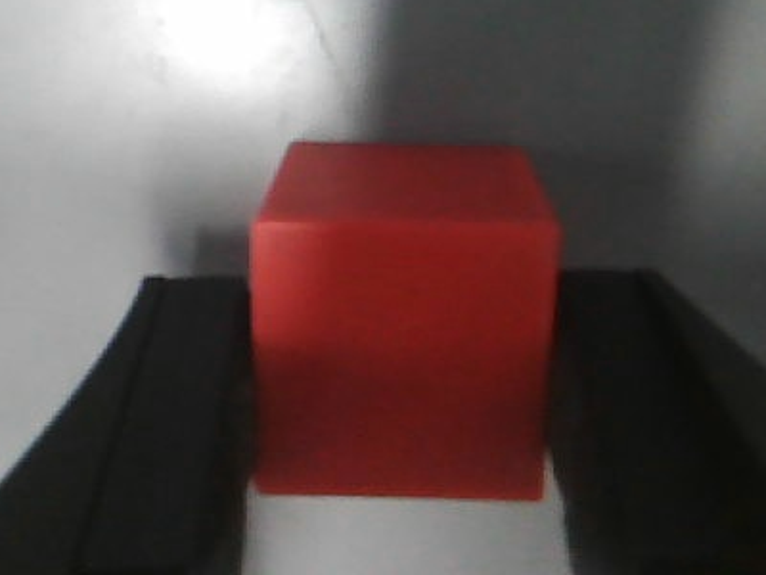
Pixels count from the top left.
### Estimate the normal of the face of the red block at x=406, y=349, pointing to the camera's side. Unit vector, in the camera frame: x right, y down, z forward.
[-0.01, 0.39, -0.92]

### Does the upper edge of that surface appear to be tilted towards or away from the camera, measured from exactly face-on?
Towards the camera.

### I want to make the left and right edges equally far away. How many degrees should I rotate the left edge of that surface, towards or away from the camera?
Turn it away from the camera by 1 degree.

